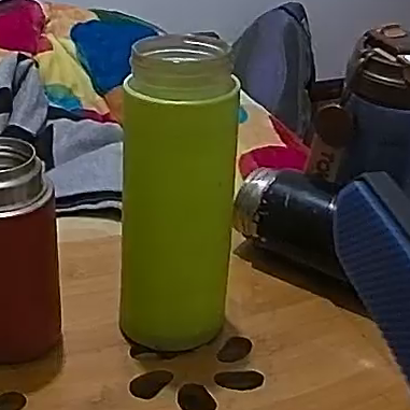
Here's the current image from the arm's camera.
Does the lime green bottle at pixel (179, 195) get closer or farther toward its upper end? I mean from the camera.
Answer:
closer
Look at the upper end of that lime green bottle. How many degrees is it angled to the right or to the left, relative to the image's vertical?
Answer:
1 degree right
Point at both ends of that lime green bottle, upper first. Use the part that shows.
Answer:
(180, 34) and (173, 354)
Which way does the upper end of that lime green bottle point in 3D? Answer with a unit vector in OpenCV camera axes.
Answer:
x=0.02, y=-0.88, z=-0.48
